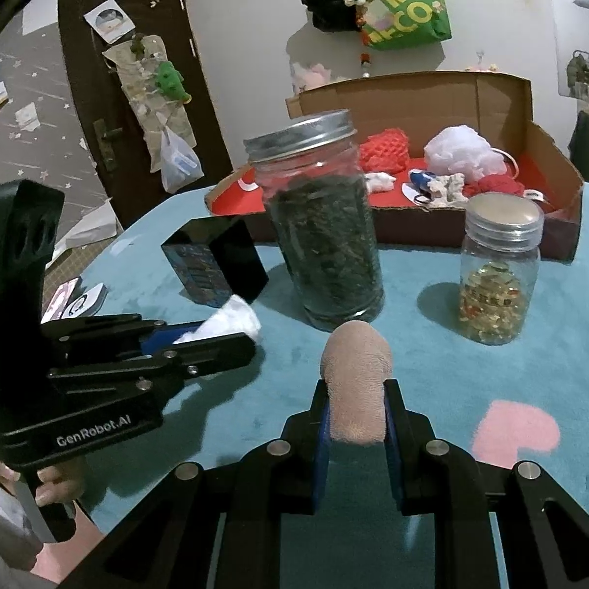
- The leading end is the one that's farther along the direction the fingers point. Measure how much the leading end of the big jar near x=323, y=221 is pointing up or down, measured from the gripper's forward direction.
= down by 61 degrees
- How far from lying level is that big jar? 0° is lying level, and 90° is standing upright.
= 89 degrees
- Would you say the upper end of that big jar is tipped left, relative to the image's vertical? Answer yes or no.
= yes
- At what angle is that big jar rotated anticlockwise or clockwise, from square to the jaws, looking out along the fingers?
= anticlockwise by 11 degrees
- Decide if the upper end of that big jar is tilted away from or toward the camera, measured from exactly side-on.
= toward
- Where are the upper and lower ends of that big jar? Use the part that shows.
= x=298, y=117 and x=348, y=326
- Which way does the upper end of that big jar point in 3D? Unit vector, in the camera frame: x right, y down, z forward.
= (-0.28, -0.75, -0.59)
